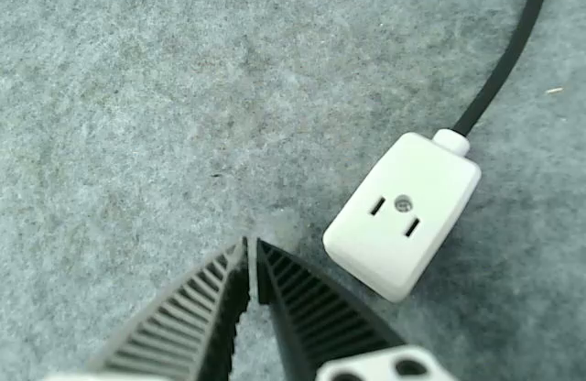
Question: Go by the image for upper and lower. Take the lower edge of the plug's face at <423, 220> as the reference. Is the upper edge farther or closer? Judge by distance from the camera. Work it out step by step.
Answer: Normal (right, down, forward): [-0.18, -0.28, -0.94]
Result: Farther.

